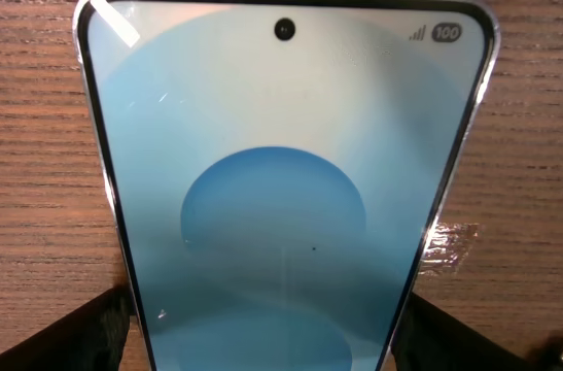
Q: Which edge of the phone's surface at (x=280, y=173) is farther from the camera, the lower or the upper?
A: Lower.
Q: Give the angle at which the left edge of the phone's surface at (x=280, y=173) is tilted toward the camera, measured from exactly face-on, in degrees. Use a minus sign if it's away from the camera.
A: 4
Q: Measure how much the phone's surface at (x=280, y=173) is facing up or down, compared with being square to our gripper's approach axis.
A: Down by 1°.
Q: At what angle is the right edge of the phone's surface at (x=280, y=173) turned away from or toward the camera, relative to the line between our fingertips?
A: Away by 1°.
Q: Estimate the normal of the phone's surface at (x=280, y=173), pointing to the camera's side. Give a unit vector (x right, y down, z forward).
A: x=0.07, y=0.45, z=-0.89
